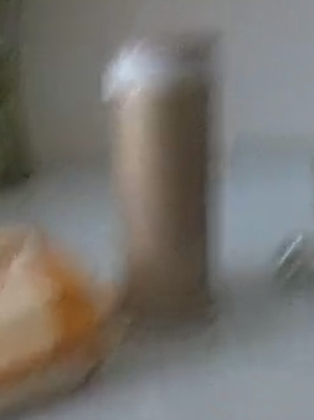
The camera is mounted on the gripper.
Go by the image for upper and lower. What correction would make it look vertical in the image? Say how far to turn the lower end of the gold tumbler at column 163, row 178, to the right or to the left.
Turn it 3° to the left
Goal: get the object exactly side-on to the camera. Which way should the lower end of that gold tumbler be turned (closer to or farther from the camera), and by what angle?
Turn it 13° closer to the camera
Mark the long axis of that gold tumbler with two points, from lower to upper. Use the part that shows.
column 173, row 322 and column 158, row 35
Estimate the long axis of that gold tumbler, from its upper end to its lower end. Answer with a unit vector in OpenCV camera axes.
[0.08, 0.96, 0.26]
